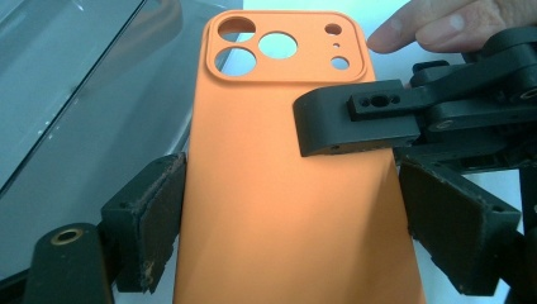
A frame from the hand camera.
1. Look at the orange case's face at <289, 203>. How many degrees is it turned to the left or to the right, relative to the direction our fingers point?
1° right
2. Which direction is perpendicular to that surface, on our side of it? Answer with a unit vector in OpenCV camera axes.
[0.01, -0.31, -0.95]
